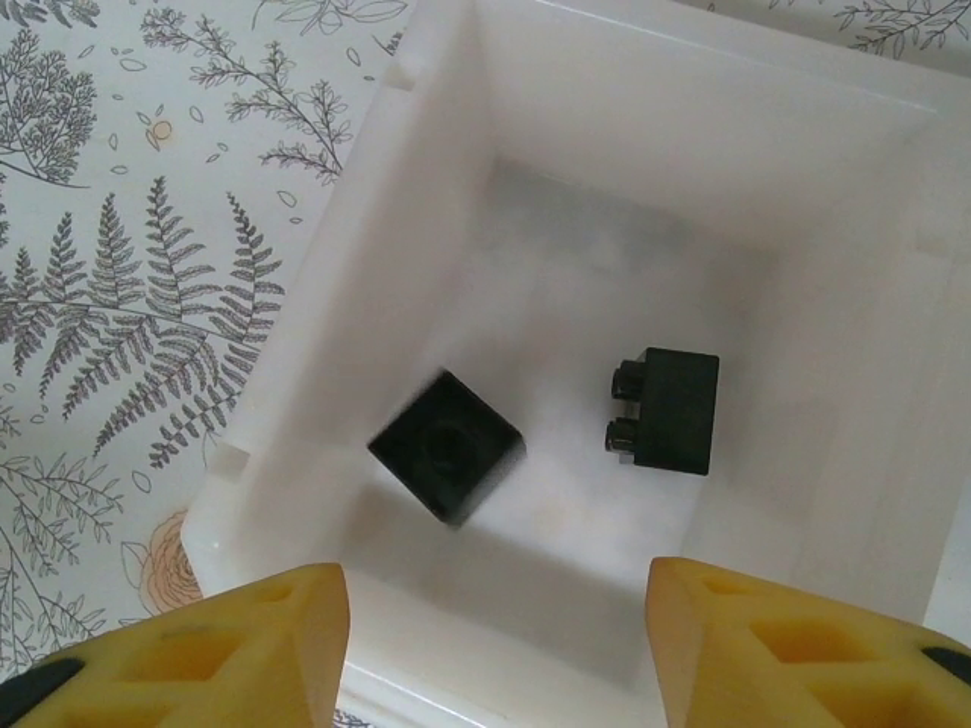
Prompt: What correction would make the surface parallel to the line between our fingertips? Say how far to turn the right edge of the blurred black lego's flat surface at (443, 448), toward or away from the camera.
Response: turn it away from the camera by 4 deg

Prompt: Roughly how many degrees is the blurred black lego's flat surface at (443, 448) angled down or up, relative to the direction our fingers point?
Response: up by 33 deg

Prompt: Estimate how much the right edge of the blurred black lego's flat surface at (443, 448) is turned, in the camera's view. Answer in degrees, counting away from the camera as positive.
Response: -8

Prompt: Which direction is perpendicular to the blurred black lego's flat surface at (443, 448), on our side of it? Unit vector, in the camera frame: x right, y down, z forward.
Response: [-0.07, -0.14, -0.99]

